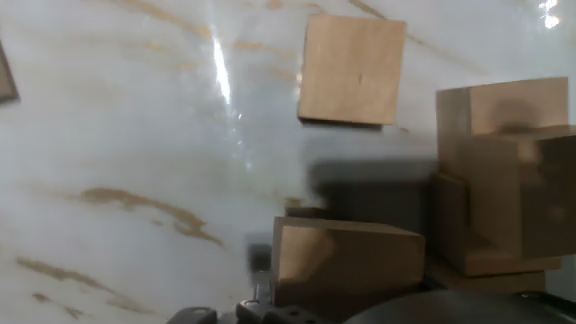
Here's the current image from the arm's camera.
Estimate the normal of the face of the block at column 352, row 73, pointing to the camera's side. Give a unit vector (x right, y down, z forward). [0.06, 0.11, -0.99]
